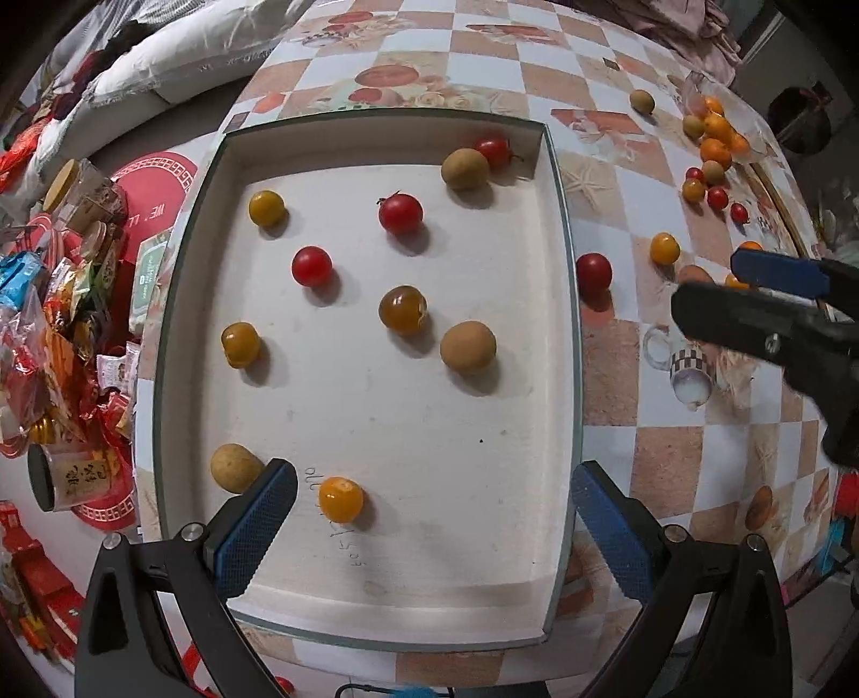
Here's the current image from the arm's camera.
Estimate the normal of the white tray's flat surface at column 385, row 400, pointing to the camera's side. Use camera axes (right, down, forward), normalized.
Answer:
x=0.02, y=-0.18, z=-0.98
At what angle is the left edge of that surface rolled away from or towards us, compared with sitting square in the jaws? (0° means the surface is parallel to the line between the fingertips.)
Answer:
1° towards us.
